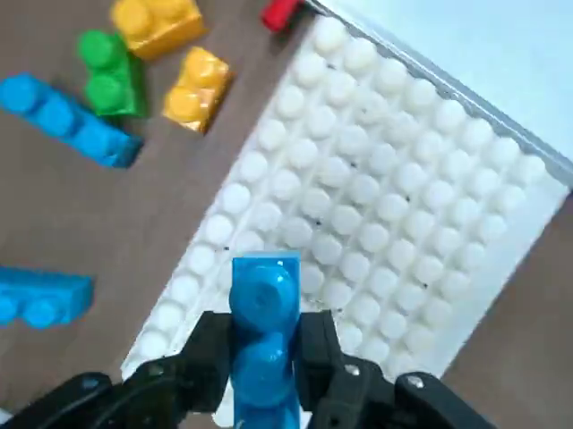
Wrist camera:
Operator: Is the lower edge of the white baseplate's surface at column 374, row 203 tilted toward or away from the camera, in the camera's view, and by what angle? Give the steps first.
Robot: Normal (right, down, forward): [0.06, 0.16, -0.99]
Result: Away from the camera by 8 degrees
